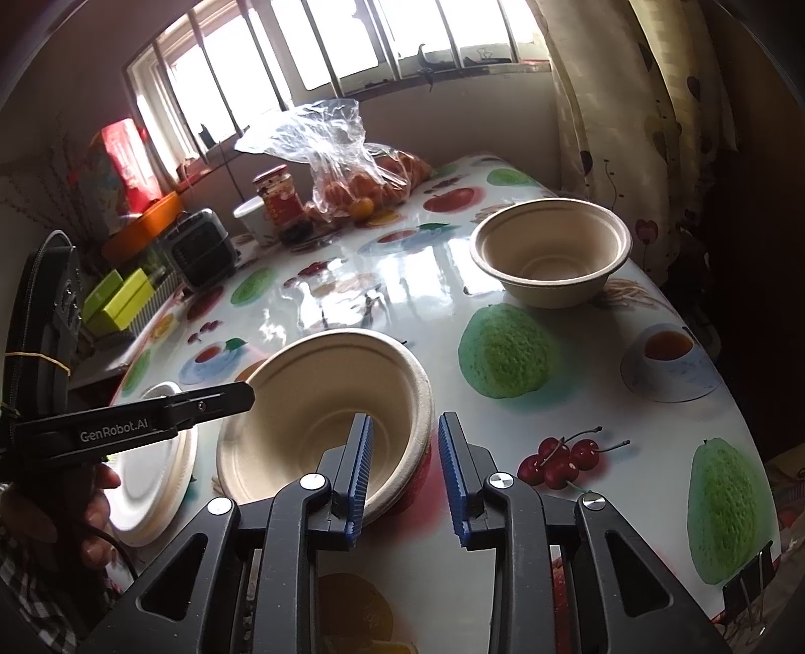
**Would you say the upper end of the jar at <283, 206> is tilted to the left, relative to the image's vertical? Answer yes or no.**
Yes.

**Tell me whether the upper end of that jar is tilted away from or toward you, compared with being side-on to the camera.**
Toward.

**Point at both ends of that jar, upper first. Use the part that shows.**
<267, 171> and <301, 242>

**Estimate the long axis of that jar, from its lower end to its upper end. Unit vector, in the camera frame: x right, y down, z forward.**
[-0.27, -0.71, -0.65]

